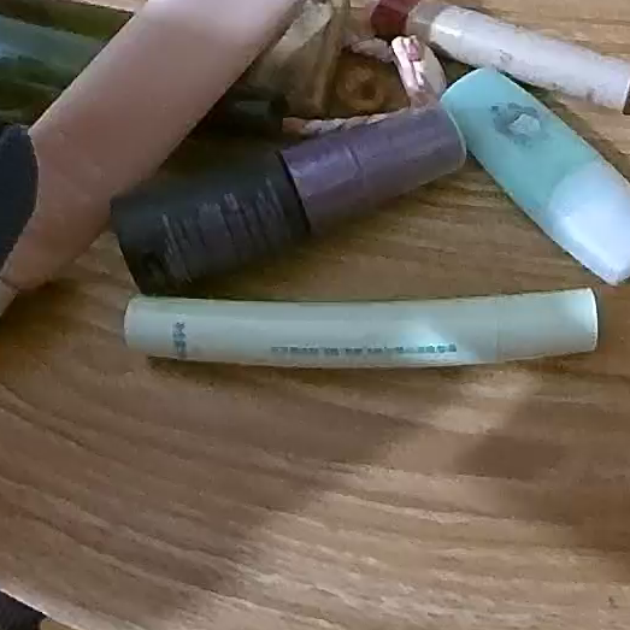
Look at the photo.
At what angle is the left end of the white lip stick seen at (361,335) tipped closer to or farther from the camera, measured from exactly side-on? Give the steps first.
Ends: left (124,322); right (597,320)
Axis, right to left (right, down, forward): x=-0.99, y=-0.01, z=0.17
Result: farther by 7°
